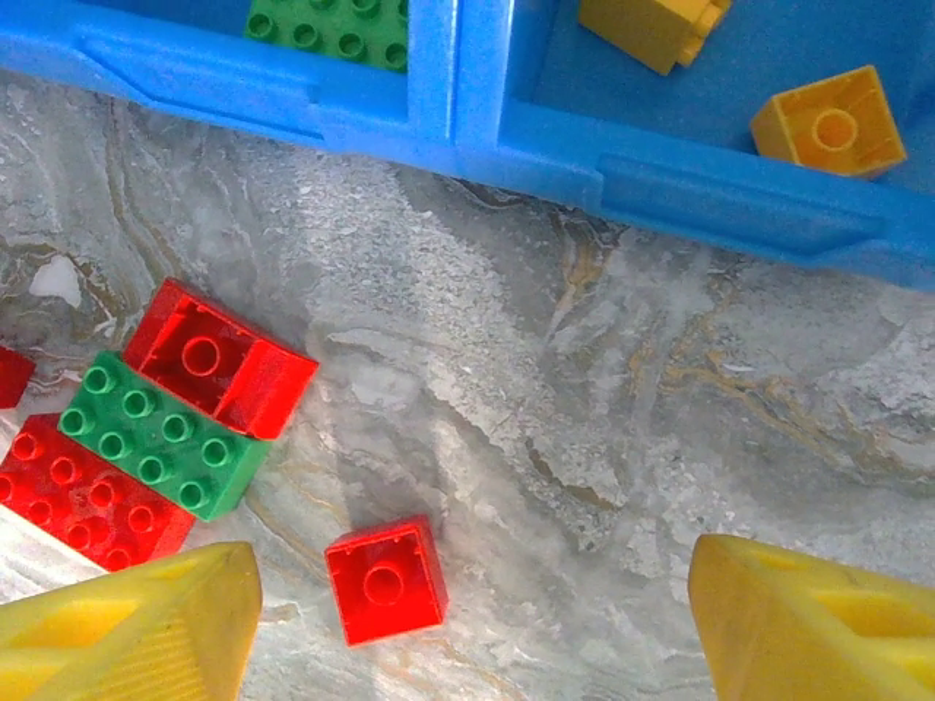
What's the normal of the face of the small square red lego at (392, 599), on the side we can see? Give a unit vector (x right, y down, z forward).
x=-0.10, y=-0.19, z=-0.98
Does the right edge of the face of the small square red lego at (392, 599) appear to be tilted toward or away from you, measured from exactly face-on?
Toward
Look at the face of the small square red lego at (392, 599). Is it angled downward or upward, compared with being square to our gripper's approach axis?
Up
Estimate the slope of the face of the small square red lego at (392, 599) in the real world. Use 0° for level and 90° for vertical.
9°
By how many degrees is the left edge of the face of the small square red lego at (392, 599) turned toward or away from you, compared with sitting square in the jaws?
Away by 5°
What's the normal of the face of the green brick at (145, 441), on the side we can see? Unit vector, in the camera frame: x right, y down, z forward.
x=-0.07, y=-0.05, z=-1.00
